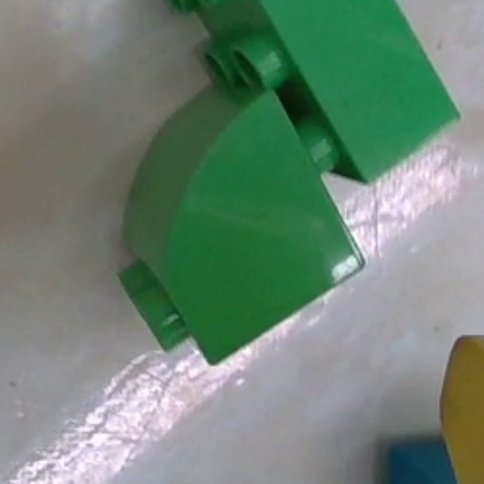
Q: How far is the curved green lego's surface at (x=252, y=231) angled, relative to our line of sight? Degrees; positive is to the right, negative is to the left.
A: 19
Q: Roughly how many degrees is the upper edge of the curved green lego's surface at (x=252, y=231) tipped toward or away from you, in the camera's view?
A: toward me by 11°
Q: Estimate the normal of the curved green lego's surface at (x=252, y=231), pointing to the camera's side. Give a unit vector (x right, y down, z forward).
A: [0.31, 0.20, -0.93]
